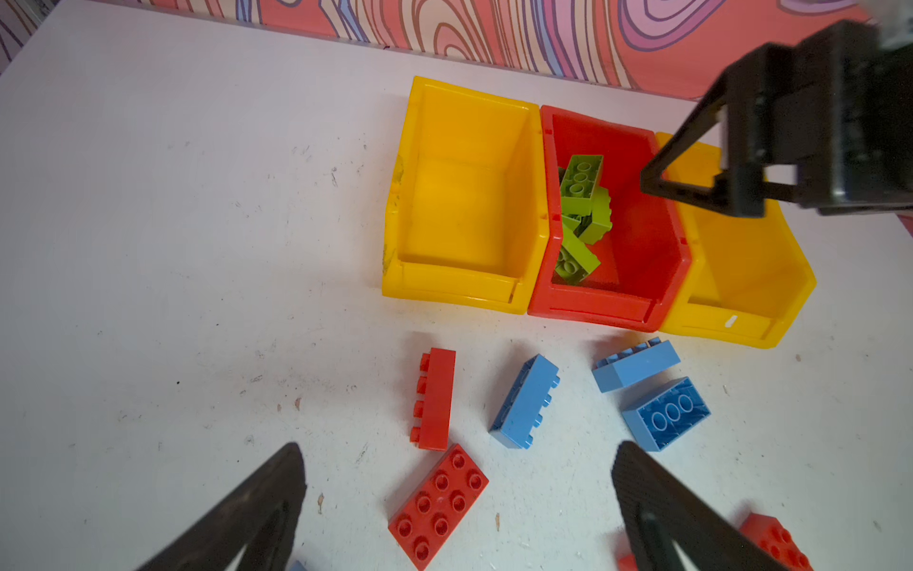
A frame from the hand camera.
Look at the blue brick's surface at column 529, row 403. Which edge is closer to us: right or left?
Left
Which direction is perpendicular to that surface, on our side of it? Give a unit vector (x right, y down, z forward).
[0.16, -0.42, -0.89]
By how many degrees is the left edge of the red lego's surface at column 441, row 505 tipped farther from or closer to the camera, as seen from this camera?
Closer by 8 degrees
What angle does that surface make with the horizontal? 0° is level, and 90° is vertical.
1 degree
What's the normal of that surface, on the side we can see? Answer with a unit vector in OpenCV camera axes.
[0.18, -0.40, -0.90]
